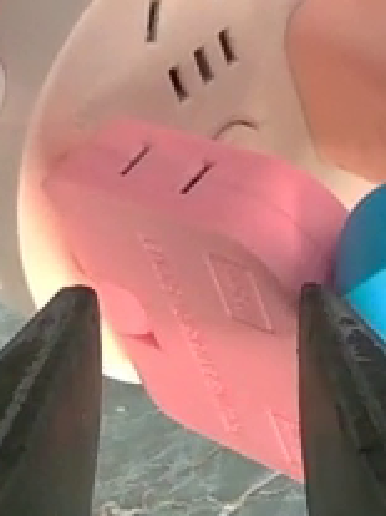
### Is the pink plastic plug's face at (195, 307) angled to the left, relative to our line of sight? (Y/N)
Y

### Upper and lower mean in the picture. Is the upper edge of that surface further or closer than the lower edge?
closer

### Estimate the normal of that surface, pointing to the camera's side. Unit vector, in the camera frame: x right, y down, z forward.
(-0.63, 0.58, -0.51)

